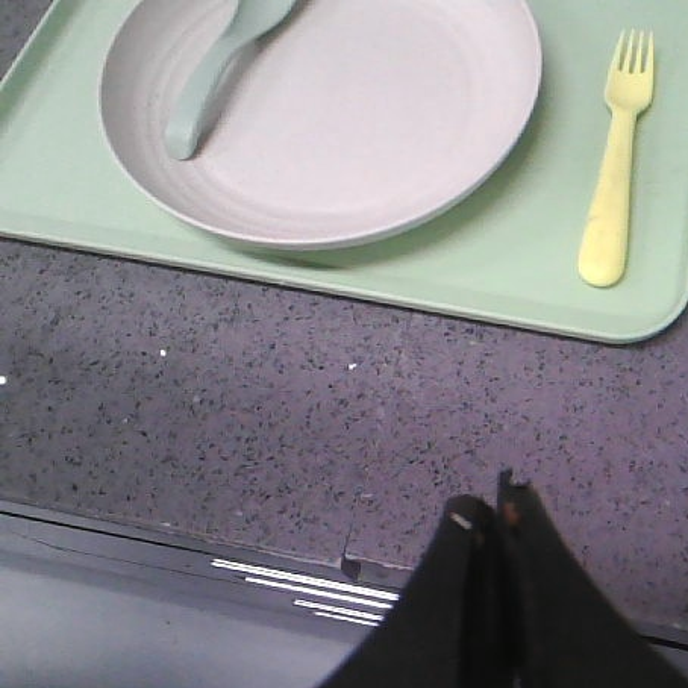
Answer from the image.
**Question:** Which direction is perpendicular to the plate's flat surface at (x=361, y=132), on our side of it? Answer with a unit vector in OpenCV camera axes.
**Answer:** (-0.18, -0.43, -0.89)

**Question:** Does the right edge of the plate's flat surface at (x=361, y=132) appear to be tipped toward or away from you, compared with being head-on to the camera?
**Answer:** toward me

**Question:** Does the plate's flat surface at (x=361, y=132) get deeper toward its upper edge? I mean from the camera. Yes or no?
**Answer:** yes

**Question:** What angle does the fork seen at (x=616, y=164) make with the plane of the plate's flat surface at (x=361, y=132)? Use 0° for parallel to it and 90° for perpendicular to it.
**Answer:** 3 deg

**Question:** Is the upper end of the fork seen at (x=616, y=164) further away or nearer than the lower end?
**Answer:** further away

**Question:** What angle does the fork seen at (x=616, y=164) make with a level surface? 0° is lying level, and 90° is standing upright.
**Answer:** 3 deg

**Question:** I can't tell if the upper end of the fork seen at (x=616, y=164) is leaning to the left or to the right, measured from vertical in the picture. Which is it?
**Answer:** to the right

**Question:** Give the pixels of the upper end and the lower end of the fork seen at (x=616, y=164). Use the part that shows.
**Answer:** (x=637, y=30) and (x=597, y=286)

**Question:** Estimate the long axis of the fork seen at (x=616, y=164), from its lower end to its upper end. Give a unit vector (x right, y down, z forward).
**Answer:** (0.28, -0.87, 0.42)

